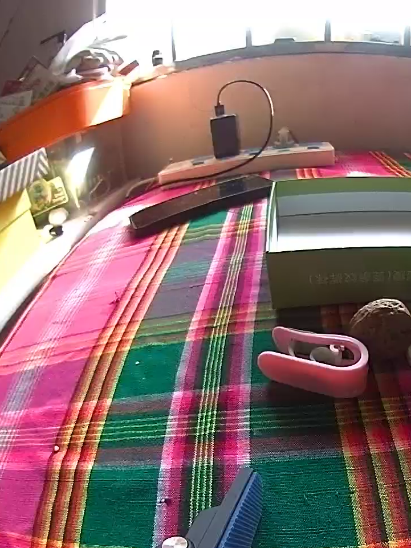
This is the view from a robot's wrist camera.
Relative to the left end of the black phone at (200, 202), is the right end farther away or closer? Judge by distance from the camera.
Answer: Farther away
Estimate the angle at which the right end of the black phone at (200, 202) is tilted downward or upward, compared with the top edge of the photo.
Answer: 19 deg up
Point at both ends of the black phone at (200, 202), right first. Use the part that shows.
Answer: (272, 181) and (131, 229)
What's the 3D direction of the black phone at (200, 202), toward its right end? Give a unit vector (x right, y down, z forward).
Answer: [0.91, -0.36, 0.20]
